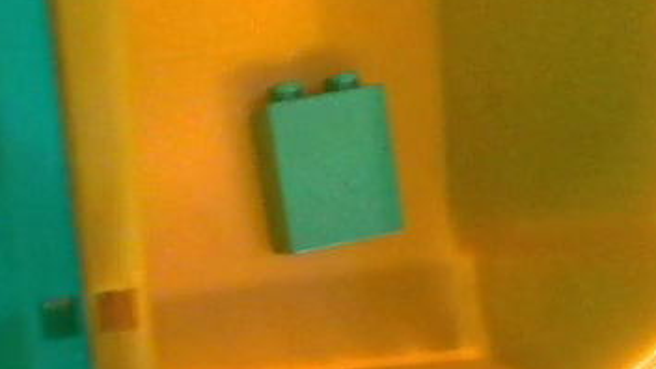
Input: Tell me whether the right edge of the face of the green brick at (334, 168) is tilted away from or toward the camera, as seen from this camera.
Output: away
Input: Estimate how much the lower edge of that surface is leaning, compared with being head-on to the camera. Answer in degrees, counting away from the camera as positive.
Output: -6
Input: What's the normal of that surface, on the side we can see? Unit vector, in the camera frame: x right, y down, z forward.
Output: [0.37, -0.08, -0.93]
